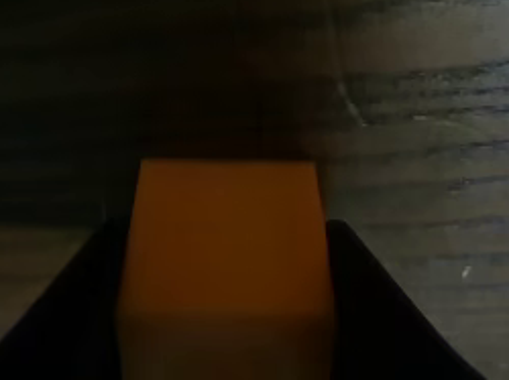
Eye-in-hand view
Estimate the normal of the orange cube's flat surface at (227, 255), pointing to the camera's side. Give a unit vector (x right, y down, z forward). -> [0.05, -0.64, -0.77]
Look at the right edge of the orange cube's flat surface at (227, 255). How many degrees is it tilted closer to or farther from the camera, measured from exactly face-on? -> Farther by 1 degree
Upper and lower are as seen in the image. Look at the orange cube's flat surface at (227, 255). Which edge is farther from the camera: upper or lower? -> Upper
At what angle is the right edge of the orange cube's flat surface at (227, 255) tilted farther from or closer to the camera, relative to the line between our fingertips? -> Farther by 2 degrees
